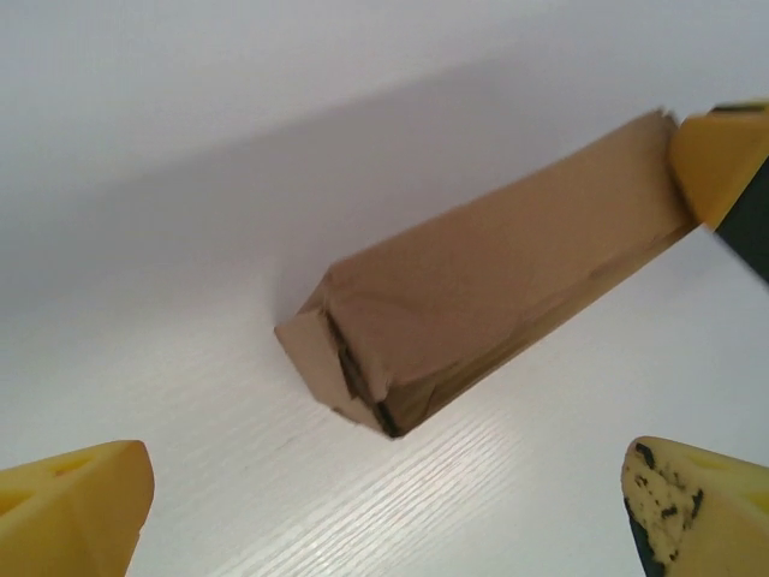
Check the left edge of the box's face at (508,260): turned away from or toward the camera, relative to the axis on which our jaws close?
Toward the camera.
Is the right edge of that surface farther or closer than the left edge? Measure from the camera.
Farther.
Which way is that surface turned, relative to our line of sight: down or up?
Up.
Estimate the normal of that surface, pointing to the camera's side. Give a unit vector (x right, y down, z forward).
(0.35, -0.17, -0.92)
